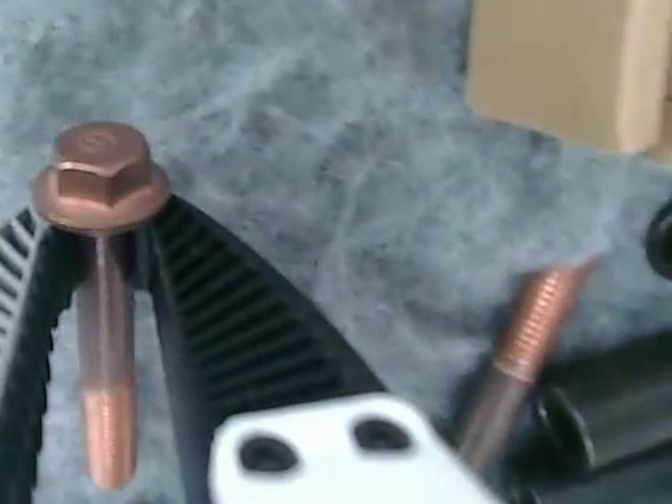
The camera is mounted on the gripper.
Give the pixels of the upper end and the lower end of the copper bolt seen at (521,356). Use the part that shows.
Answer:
(574,248) and (468,466)
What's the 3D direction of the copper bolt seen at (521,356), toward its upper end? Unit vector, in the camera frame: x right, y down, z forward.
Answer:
[0.43, -0.90, -0.10]
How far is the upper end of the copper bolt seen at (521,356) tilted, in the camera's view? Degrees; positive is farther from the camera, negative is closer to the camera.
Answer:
-7
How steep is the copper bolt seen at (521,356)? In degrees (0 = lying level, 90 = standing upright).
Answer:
6°
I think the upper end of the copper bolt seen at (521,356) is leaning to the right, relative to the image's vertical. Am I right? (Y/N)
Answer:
Y
